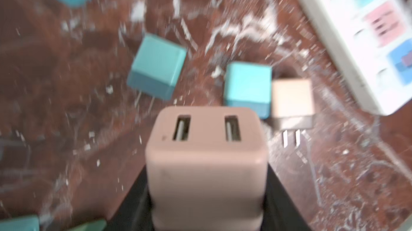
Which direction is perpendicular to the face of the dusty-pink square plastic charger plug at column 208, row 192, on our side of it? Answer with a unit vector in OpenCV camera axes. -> x=-0.04, y=0.55, z=-0.83
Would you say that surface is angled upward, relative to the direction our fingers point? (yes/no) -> yes
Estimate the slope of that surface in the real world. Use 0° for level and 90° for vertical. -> 23 degrees
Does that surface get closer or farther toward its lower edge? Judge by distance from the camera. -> farther
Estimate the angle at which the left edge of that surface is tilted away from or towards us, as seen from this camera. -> 3 degrees away
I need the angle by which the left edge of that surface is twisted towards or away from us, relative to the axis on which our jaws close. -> 2 degrees away
